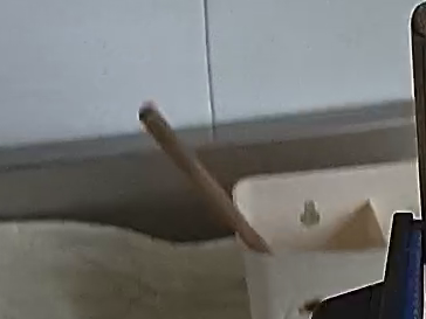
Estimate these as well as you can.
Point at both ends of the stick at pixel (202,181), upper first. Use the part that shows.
(142,106) and (265,254)
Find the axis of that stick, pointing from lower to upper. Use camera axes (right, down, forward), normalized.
[-0.49, -0.62, -0.62]
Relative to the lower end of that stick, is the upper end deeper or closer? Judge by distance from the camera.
Closer
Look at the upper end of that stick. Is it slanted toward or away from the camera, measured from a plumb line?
Toward
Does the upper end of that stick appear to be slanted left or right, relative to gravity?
Left
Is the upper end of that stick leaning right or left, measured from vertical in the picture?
Left
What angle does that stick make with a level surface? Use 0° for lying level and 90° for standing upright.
62 deg
